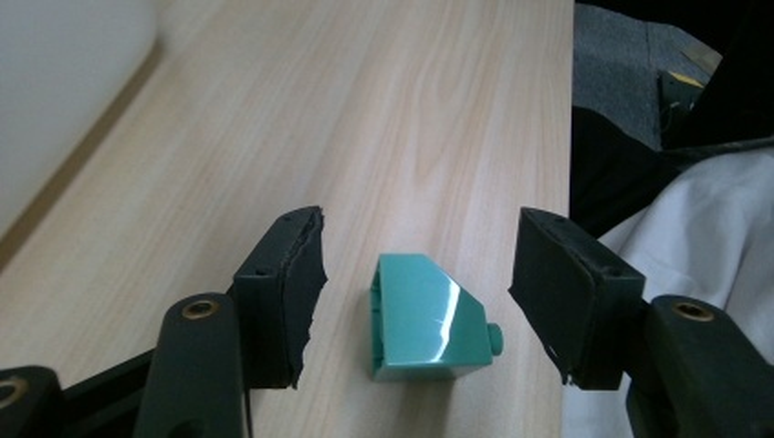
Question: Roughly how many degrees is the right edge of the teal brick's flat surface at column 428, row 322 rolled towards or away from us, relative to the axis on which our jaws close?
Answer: away from us by 8°

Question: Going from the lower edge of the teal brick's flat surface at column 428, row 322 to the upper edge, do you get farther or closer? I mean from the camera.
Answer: farther

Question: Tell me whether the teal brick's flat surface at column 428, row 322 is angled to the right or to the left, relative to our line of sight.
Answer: to the right

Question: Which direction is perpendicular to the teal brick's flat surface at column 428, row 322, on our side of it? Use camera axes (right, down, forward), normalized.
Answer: (0.14, -0.47, -0.87)

